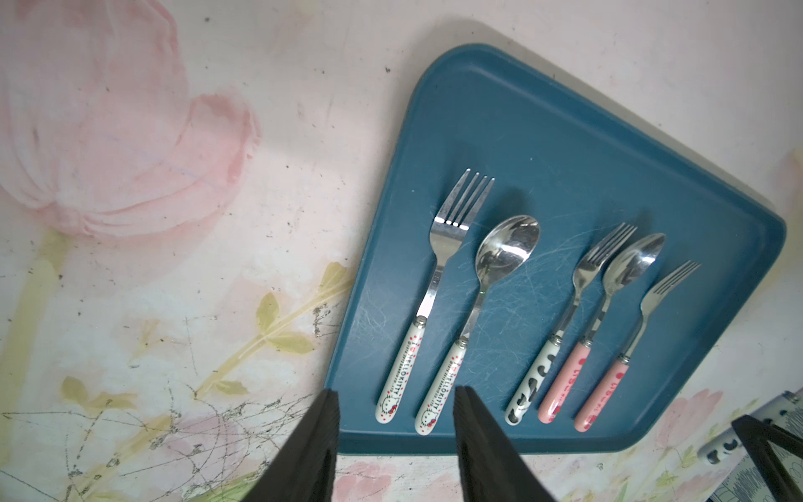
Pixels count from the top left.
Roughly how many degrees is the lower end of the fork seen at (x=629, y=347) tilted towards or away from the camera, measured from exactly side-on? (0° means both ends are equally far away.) away by 14°
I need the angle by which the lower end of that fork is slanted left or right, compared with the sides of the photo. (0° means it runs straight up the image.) left by 30°
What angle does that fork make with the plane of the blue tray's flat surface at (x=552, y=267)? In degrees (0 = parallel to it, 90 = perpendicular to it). 3°
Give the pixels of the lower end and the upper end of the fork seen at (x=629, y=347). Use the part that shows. (x=580, y=433) and (x=680, y=256)
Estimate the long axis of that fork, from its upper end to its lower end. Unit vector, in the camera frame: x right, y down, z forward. x=-0.31, y=0.92, z=0.25
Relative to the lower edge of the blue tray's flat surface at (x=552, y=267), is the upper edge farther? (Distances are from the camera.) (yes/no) no
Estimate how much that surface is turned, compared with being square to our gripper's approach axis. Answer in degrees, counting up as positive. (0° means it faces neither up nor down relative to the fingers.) 5
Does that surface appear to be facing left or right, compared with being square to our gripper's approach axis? right
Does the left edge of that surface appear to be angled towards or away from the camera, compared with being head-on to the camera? towards
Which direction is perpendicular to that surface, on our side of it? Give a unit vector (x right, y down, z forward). x=0.24, y=0.38, z=-0.89
